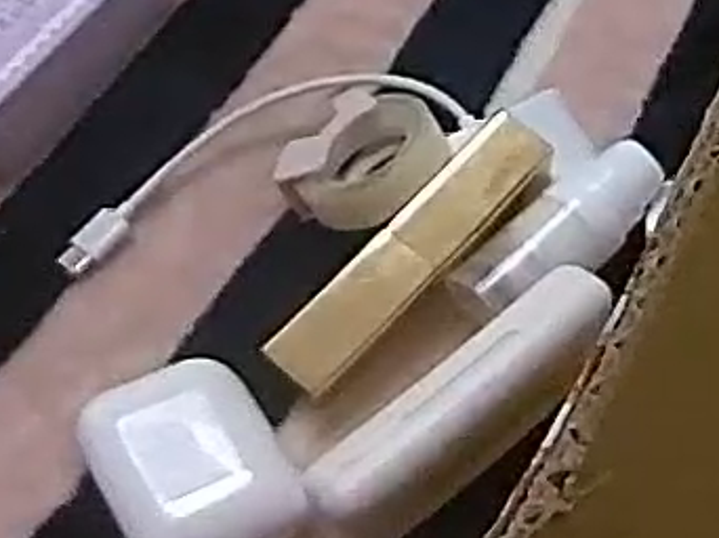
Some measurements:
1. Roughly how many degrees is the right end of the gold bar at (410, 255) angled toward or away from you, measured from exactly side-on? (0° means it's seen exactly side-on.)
10 degrees away from me
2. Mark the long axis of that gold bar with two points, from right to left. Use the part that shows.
(533, 130) and (283, 374)
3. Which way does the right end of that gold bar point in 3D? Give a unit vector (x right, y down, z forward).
[0.70, -0.70, 0.14]
